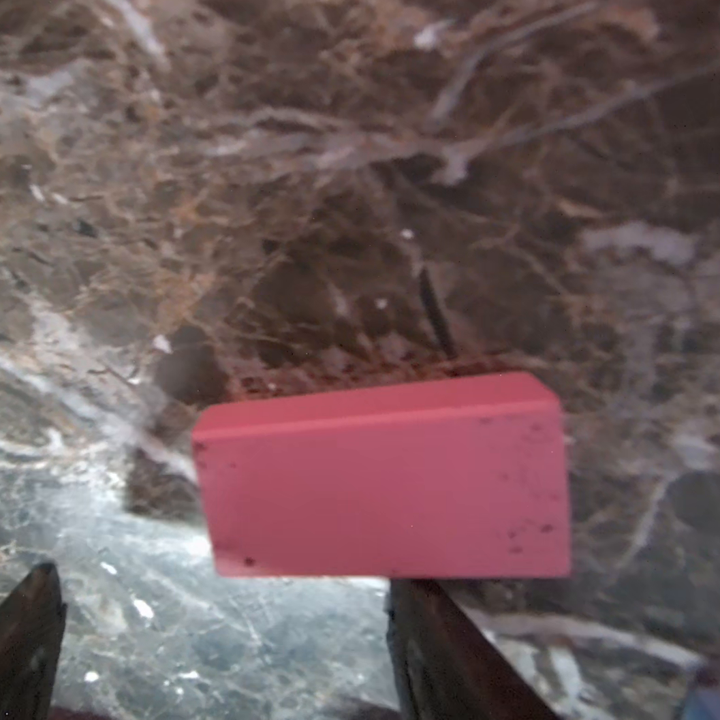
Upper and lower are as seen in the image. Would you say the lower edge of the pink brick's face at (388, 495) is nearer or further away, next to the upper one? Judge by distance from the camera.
further away
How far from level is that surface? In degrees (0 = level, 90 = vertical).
2°
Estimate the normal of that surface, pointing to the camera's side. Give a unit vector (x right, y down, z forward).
[0.08, 0.30, -0.95]
